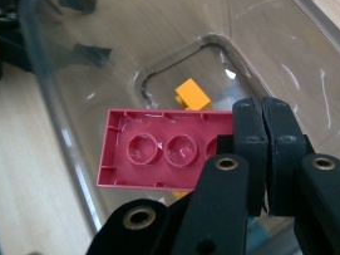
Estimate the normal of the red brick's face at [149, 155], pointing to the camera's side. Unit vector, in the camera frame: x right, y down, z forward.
(-0.33, -0.14, -0.93)

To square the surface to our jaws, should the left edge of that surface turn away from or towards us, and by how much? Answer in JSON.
{"turn": "towards", "degrees": 6}

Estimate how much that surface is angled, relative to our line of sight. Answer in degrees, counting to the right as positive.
-23

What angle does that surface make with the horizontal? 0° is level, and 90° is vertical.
9°

